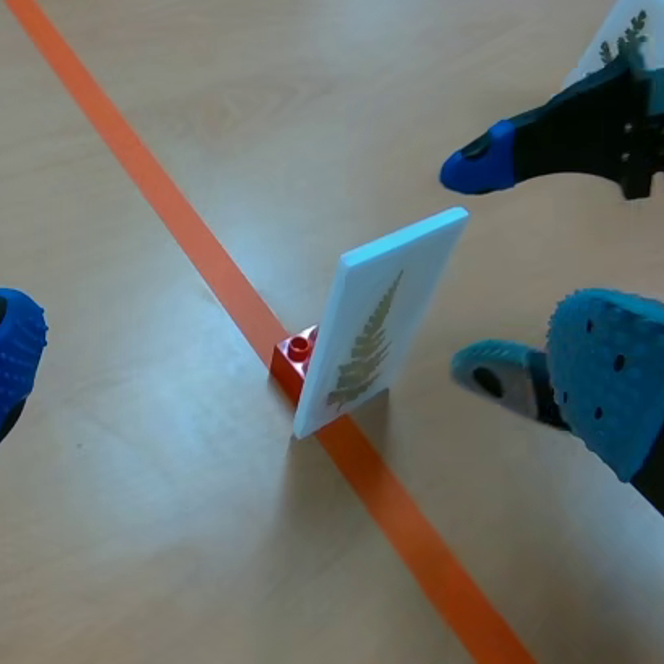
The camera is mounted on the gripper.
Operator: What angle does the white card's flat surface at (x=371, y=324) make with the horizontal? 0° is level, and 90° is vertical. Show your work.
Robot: Normal (right, down, forward): [0.62, 0.68, -0.39]
Up: [0.23, -0.53, -0.82]
Result: 84°
